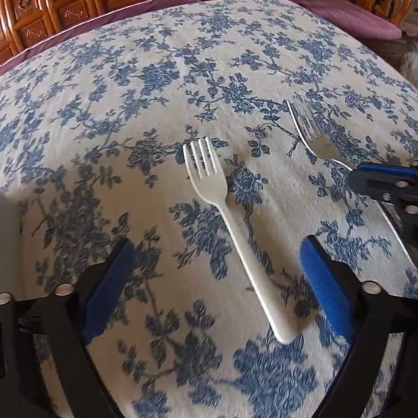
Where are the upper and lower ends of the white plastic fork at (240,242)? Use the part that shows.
(189,141) and (292,341)
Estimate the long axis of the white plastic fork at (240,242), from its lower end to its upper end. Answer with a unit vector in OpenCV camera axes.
x=-0.39, y=-0.82, z=0.41
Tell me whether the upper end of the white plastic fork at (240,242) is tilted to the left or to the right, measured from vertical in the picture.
left
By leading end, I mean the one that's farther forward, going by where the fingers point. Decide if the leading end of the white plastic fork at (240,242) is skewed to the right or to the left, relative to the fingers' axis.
left
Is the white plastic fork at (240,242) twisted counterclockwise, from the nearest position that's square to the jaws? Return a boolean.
true
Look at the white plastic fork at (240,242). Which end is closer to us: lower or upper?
the lower end
